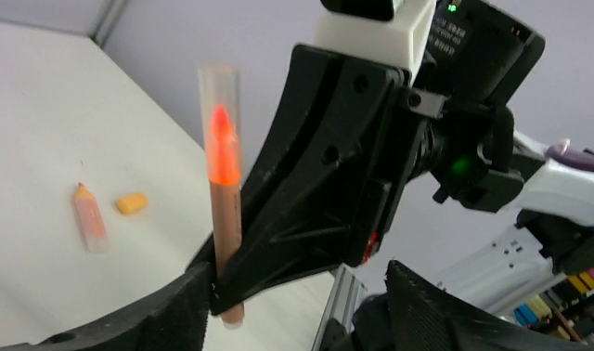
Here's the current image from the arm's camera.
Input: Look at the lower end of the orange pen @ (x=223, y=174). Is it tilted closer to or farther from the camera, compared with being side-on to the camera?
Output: Farther from the camera.
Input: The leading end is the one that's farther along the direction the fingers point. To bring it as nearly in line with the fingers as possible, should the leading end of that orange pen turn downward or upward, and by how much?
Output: Turn it 71° downward.
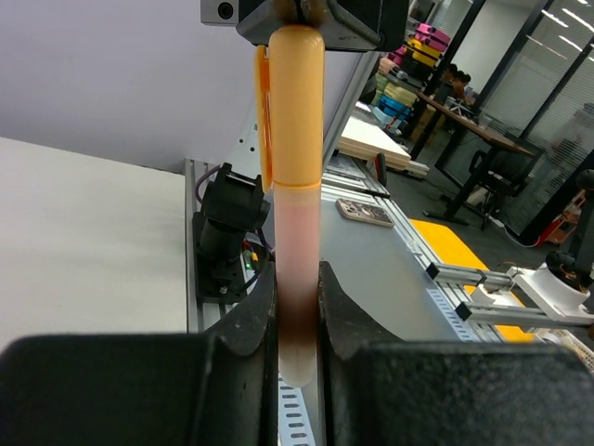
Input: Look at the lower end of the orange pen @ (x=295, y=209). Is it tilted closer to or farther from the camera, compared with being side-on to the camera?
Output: Farther from the camera.
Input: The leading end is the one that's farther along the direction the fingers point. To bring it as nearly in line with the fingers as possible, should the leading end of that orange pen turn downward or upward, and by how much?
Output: Turn it 59° downward.
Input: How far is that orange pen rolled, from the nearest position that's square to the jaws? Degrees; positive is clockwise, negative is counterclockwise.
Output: -3
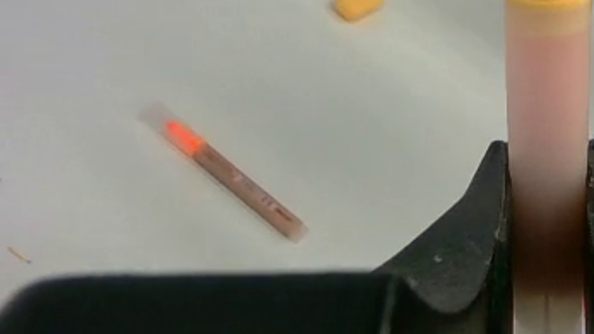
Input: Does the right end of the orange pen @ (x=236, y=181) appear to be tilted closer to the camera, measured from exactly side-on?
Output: Yep.
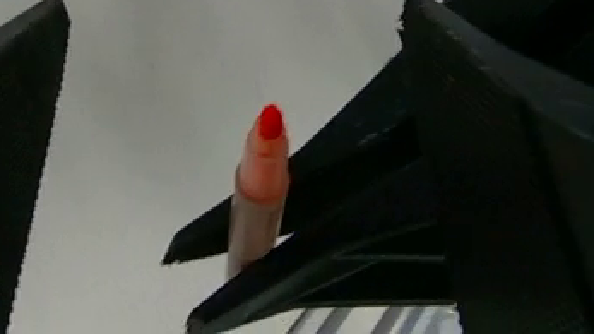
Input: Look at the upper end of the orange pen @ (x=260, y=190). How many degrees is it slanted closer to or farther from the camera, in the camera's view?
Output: 60° closer to the camera.
